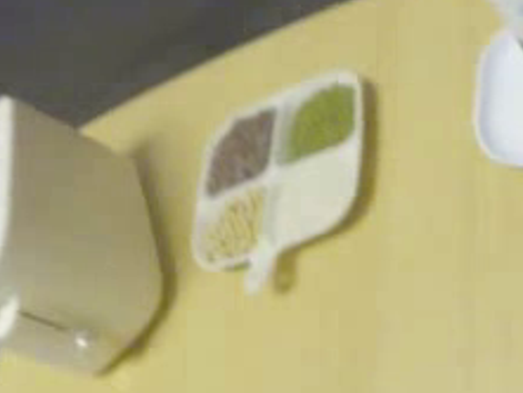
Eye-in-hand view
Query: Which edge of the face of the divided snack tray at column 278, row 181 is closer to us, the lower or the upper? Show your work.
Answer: Normal (right, down, forward): (-0.65, -0.45, -0.62)
Result: The lower edge
